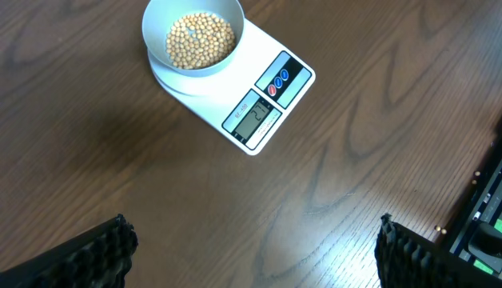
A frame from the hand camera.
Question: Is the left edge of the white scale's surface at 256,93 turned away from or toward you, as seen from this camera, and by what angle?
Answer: 7 degrees toward

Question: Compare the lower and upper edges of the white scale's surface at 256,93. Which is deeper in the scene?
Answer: Upper

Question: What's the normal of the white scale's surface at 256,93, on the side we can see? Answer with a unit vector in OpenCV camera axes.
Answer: (0.10, -0.12, -0.99)

